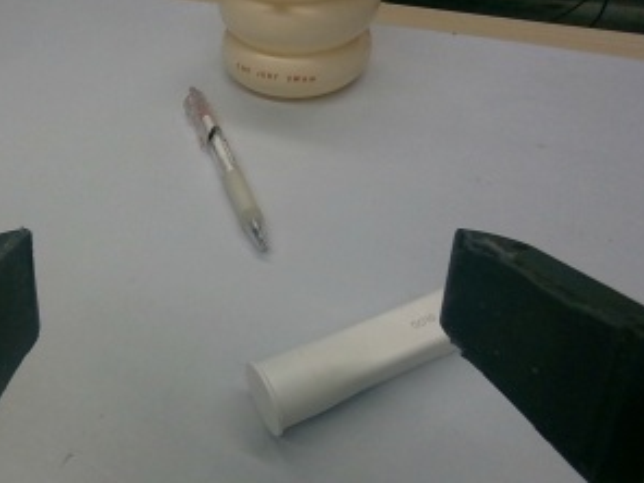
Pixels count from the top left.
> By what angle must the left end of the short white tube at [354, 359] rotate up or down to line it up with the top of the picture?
turn it up by 26°
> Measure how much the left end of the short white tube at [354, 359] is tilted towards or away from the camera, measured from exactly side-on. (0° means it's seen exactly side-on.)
towards the camera by 24°
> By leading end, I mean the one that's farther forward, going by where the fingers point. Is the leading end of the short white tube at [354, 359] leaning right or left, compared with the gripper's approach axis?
right
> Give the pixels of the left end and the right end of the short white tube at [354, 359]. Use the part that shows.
[257, 405] and [457, 310]
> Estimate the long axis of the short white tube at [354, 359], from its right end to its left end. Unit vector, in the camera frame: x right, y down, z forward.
x=-0.83, y=0.35, z=-0.44
